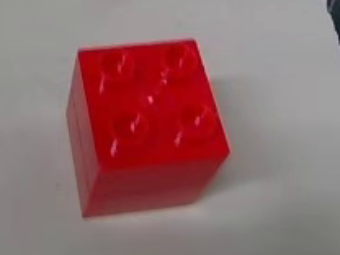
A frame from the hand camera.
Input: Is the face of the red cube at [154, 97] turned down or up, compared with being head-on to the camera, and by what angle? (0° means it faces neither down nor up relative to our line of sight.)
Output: Up by 31°.
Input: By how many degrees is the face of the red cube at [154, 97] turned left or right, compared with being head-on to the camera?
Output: Right by 7°.
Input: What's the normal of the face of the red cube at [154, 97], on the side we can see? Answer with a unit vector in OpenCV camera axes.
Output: x=0.12, y=-0.48, z=-0.87
